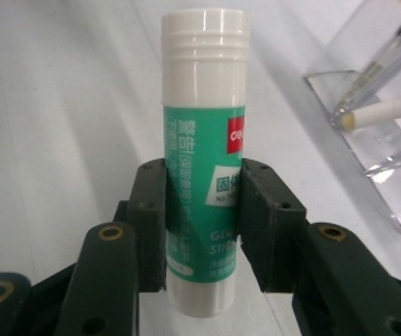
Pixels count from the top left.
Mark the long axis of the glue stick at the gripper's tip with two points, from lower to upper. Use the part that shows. (199,317) and (204,9)
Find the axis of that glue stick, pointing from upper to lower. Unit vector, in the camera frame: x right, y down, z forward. (-0.02, 0.97, 0.24)
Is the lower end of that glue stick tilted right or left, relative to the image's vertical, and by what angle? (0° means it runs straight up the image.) 1° left.
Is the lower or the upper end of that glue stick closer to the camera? The upper end.
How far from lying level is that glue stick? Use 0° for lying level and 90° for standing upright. 41°.
